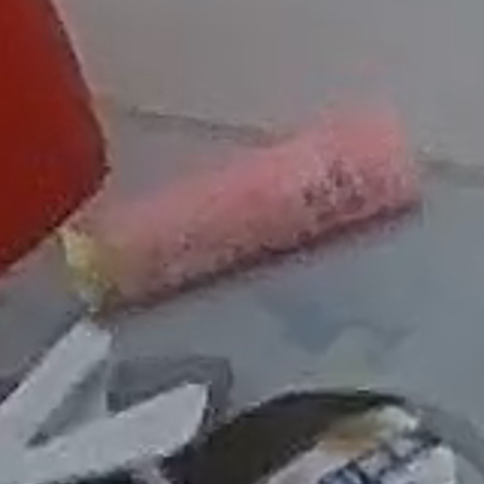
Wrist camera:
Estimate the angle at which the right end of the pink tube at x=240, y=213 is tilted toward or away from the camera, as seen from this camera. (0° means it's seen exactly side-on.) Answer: 4 degrees toward the camera.
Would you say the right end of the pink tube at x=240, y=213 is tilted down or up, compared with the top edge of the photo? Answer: Up.
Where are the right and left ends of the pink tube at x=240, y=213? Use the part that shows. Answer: x=412, y=151 and x=71, y=280
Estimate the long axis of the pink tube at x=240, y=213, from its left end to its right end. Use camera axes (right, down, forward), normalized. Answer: x=0.93, y=-0.35, z=-0.08
